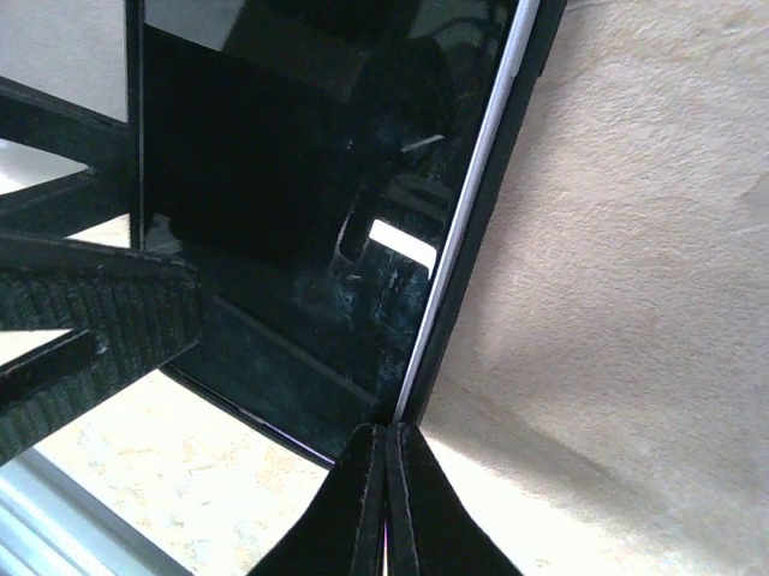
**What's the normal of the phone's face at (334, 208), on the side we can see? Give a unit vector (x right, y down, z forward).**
[-0.37, 0.30, -0.88]

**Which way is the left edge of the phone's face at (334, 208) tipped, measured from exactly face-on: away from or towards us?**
Away

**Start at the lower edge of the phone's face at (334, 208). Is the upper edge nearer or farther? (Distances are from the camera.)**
Nearer

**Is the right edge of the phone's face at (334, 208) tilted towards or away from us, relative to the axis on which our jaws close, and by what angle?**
Towards by 21 deg

